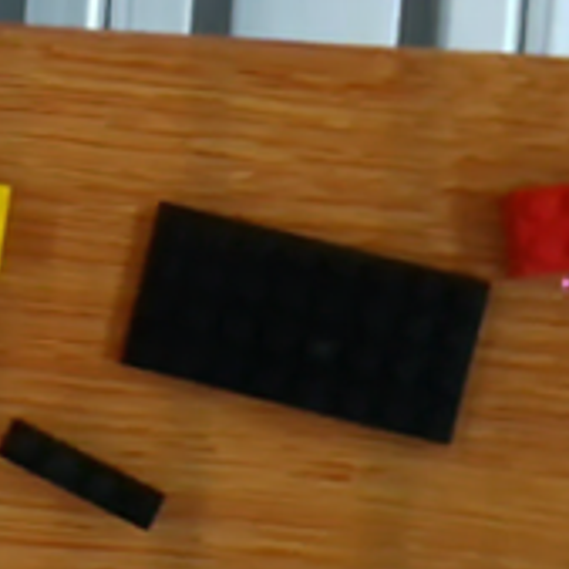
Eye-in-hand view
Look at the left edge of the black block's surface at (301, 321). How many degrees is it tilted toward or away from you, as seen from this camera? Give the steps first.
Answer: Normal (right, down, forward): x=0.13, y=-0.05, z=-0.99
Result: 8 deg toward me
